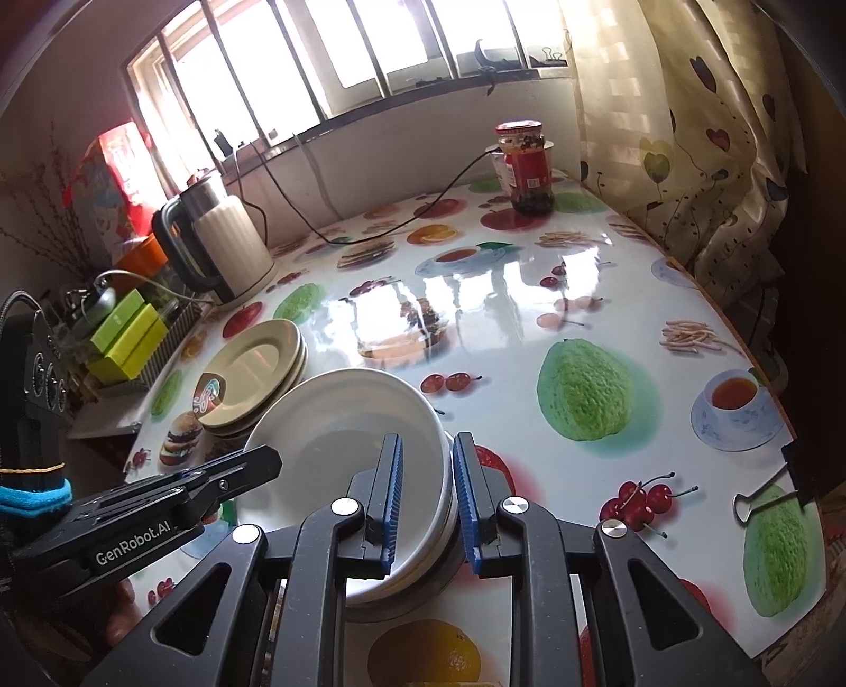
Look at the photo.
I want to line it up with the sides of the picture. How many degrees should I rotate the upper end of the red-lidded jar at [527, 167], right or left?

turn it right by 9 degrees

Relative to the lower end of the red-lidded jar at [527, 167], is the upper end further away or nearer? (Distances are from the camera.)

nearer

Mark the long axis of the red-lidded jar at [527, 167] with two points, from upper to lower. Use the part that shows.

[519, 120] and [534, 215]

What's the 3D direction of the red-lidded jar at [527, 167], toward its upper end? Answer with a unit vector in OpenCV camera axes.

[-0.27, -0.71, -0.65]

